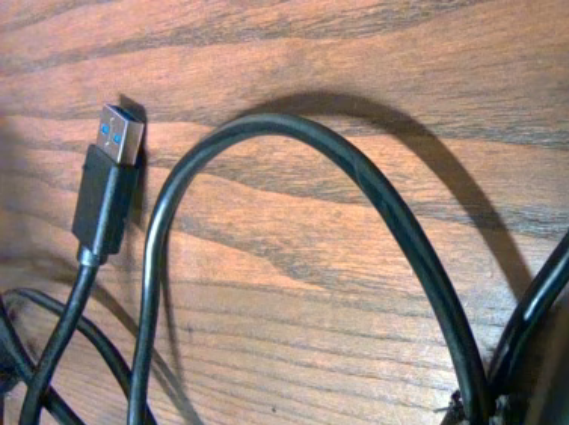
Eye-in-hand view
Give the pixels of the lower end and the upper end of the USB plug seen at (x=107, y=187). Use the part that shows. (x=89, y=265) and (x=125, y=109)
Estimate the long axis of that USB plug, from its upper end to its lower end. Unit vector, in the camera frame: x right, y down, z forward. (-0.33, 0.82, 0.46)
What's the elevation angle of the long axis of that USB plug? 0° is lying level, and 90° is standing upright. 7 degrees
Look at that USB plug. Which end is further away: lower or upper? lower
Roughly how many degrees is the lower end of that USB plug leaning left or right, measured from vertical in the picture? 13 degrees left
